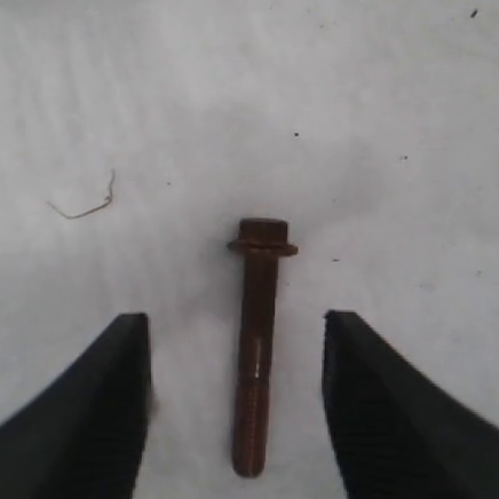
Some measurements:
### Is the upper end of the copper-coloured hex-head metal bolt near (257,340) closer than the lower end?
yep

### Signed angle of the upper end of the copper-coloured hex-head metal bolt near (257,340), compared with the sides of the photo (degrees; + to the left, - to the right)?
-5

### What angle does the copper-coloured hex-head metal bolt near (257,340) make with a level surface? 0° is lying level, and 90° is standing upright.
3 degrees

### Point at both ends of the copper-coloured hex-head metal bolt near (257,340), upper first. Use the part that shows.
(267,218) and (246,477)

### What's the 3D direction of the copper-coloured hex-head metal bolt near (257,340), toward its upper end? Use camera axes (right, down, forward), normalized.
x=0.08, y=-0.99, z=-0.07

